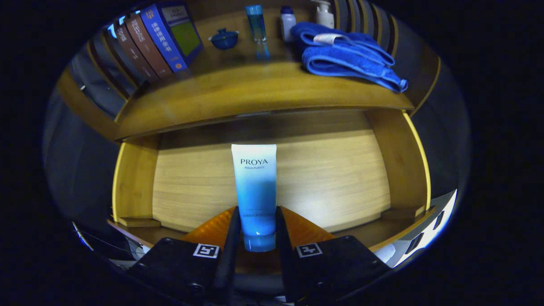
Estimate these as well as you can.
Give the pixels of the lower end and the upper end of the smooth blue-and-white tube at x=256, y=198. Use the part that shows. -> x=261, y=251 and x=252, y=143
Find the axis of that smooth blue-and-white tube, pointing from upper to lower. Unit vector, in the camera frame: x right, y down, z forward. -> [0.08, 1.00, -0.06]
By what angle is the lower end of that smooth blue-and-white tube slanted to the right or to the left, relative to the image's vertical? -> right by 5 degrees
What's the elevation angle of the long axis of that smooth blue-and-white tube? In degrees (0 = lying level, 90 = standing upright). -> 15 degrees
